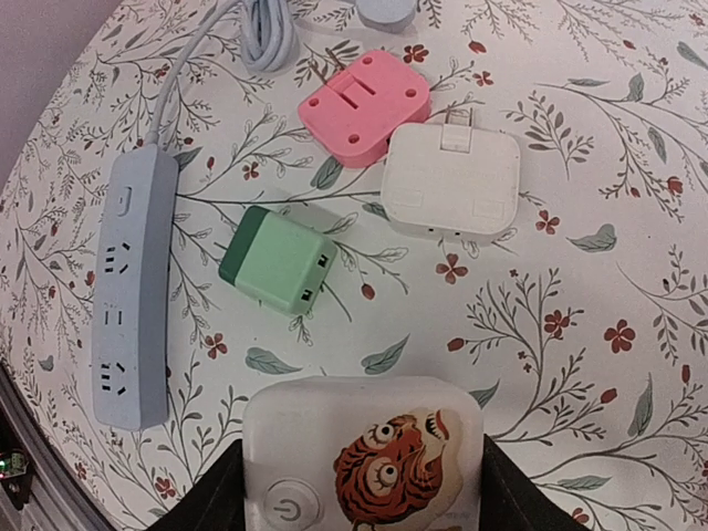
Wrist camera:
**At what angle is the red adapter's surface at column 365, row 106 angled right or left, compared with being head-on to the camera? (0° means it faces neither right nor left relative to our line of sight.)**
Left by 14°

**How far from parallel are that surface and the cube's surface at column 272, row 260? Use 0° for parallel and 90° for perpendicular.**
4°

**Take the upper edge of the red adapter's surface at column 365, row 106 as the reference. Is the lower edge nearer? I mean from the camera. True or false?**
True

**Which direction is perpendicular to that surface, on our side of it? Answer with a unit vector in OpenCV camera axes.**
(-0.23, -0.19, -0.95)

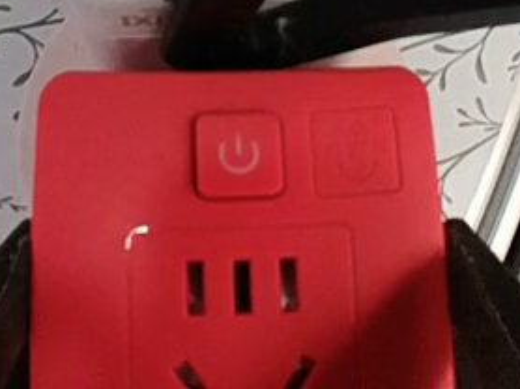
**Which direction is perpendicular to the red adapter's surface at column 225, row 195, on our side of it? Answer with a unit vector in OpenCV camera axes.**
(0.10, -0.06, -0.99)

